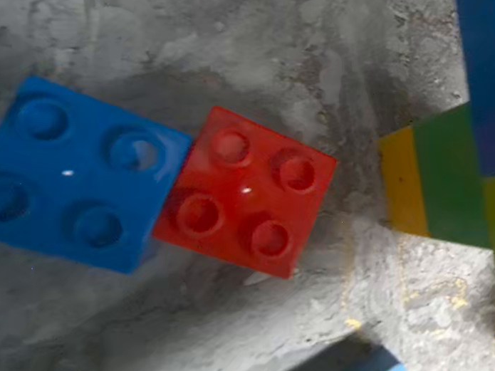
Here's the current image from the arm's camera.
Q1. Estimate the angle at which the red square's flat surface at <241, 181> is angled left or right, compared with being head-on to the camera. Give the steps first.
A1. Normal (right, down, forward): [-0.03, -0.02, -1.00]
Result: 2 degrees left

